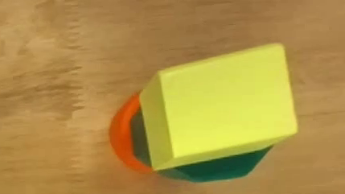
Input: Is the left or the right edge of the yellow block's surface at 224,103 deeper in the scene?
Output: Right
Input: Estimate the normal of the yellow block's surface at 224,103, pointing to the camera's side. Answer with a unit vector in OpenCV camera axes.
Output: [0.24, -0.05, -0.97]
